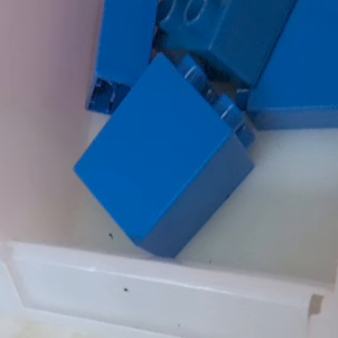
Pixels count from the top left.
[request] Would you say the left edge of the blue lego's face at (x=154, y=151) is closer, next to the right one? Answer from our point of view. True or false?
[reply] False
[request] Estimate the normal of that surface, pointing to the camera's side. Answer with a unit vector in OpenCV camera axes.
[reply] (-0.32, -0.27, -0.91)
